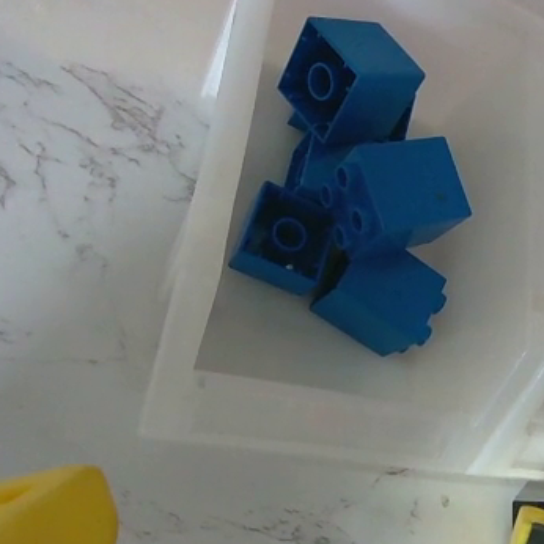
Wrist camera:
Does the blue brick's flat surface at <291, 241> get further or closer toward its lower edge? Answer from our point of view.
Closer.
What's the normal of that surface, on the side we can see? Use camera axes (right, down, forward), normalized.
[0.14, -0.22, -0.97]
